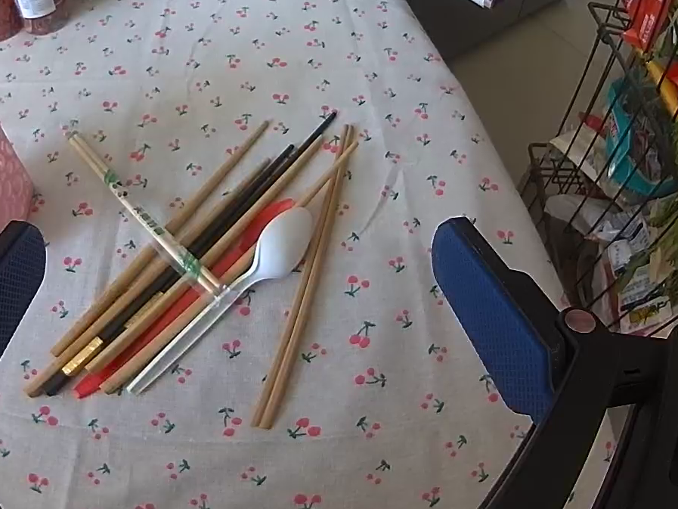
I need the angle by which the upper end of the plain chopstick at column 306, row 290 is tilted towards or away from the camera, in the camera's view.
Away by 25 deg.
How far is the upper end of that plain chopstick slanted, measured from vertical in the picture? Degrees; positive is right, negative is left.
17
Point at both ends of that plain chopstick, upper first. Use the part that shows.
column 345, row 148 and column 259, row 428
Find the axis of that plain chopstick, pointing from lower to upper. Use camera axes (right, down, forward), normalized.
x=0.21, y=-0.86, z=0.46
